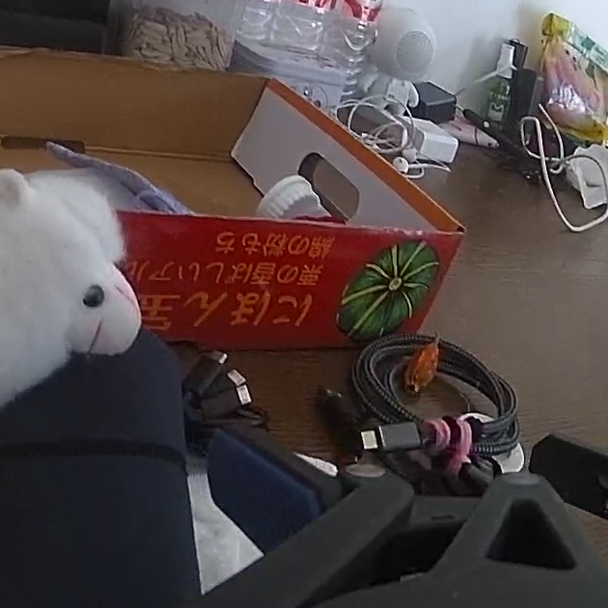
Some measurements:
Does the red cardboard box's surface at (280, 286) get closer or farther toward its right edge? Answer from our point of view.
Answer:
farther
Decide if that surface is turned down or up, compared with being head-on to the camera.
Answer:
down
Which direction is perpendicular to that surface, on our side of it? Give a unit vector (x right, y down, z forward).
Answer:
x=0.45, y=0.62, z=-0.65
